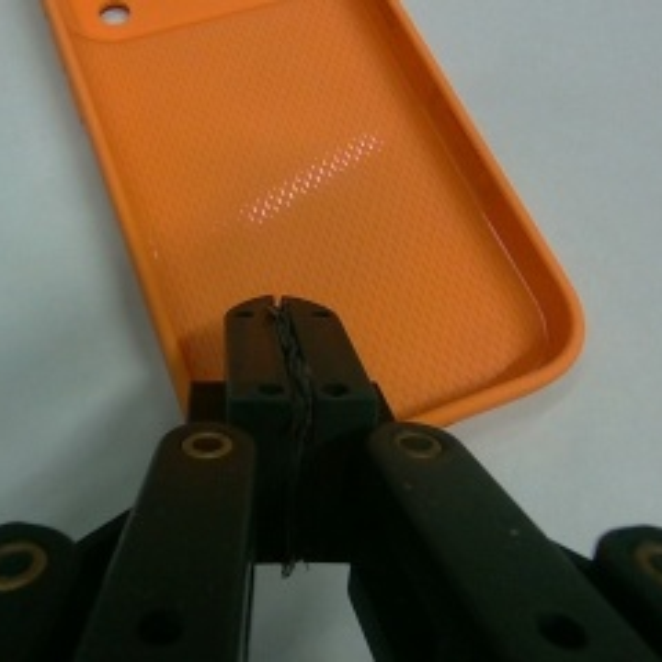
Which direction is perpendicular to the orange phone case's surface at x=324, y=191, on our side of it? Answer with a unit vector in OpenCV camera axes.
[0.15, -0.36, -0.92]
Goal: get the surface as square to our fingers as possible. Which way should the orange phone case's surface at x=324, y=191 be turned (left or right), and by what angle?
turn it 1 deg right
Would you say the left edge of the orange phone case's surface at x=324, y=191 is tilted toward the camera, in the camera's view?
yes
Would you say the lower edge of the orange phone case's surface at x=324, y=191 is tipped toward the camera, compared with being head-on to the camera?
yes
